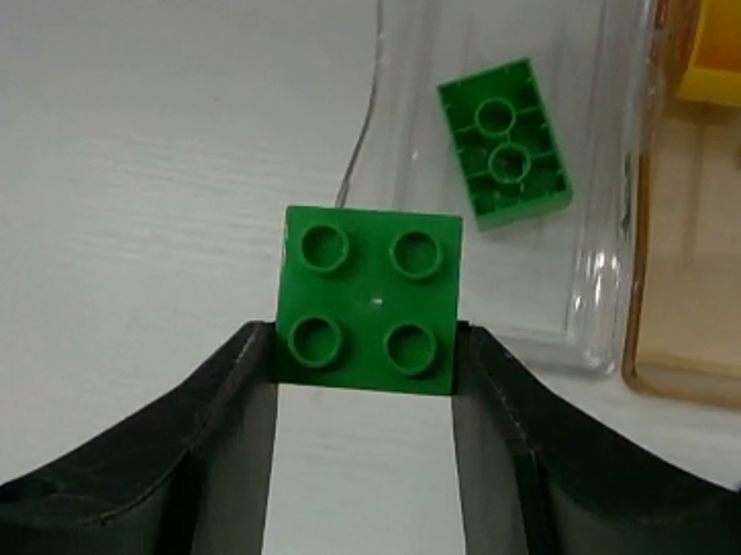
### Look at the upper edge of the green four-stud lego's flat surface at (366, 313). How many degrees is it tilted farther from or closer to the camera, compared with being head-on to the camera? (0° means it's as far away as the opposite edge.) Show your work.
Normal (right, down, forward): [-0.09, -0.11, -0.99]
Result: 4 degrees farther

